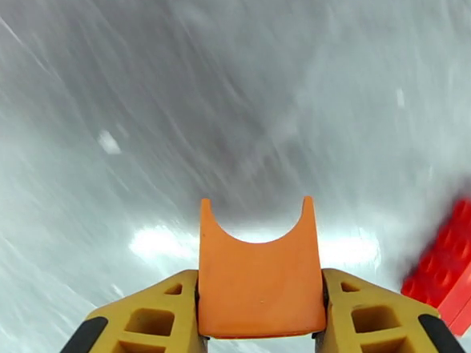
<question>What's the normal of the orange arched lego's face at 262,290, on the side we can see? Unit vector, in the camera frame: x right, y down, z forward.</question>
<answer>x=-0.03, y=-0.49, z=-0.87</answer>
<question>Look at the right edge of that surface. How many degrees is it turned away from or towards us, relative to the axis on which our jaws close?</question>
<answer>away from us by 1 degree</answer>
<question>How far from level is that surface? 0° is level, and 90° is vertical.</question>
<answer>44 degrees</answer>
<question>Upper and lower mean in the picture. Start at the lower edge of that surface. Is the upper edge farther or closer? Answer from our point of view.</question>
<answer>farther</answer>
